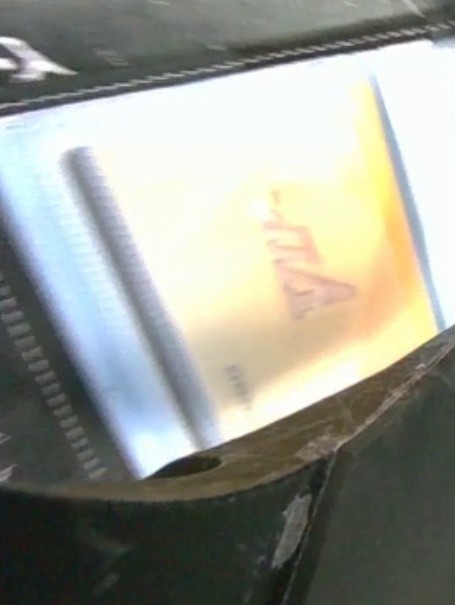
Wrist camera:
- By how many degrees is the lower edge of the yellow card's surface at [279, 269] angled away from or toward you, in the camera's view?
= 20 degrees away
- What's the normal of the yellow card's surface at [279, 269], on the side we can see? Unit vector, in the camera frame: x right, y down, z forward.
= (0.01, 0.37, -0.93)
